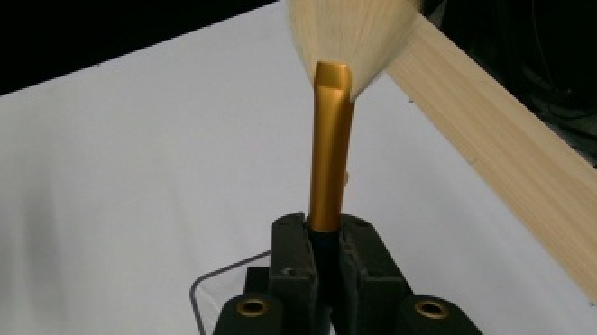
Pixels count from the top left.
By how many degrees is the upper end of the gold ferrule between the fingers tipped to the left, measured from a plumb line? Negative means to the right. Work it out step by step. Ends: upper (337, 62); lower (324, 230)
Axis, lower to upper (right, down, forward): [0.03, -0.94, -0.34]
Up: [-0.06, -0.61, -0.79]
Result: -4
